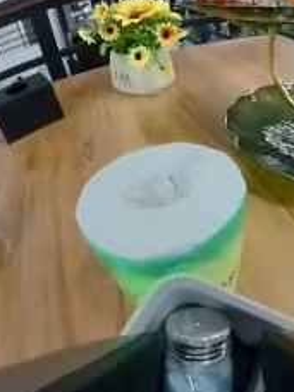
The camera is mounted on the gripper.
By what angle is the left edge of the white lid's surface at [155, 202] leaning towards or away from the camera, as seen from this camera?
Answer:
Away by 15 degrees.
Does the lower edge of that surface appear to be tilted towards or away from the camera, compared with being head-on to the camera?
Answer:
Towards.
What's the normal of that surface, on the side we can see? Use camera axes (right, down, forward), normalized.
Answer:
(-0.21, -0.68, -0.70)
